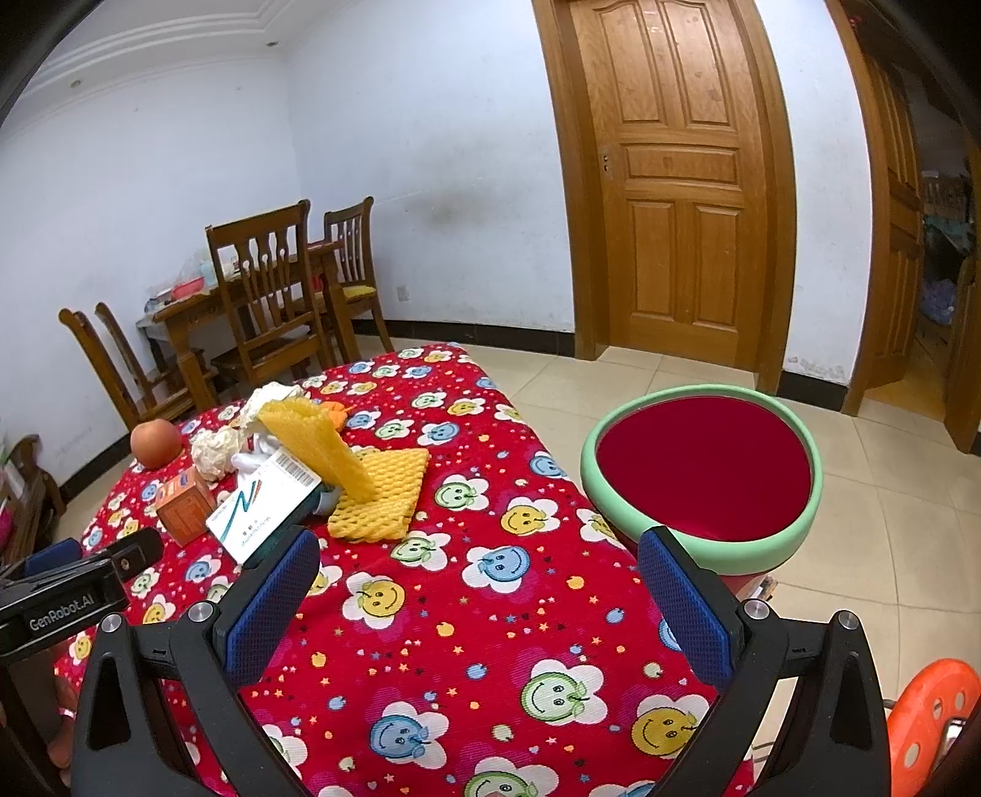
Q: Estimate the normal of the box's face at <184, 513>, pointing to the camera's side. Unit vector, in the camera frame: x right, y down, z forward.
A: (0.70, 0.20, -0.69)
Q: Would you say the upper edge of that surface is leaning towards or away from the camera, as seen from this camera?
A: towards the camera
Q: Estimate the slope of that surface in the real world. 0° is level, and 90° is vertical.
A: 87°
